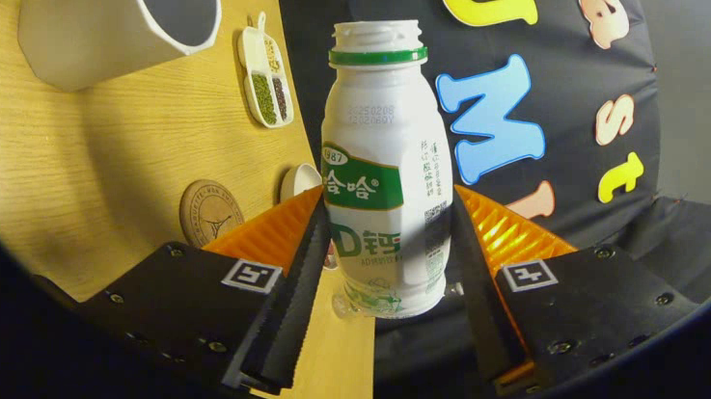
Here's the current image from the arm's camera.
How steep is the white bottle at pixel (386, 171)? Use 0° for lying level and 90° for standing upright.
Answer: 14 deg
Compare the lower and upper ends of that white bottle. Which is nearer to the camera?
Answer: The upper end
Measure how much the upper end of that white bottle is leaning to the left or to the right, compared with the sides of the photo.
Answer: 4 deg to the left
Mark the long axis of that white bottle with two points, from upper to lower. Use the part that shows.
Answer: (378, 21) and (397, 317)
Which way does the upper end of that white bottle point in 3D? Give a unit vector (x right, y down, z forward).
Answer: [-0.07, -0.89, -0.45]
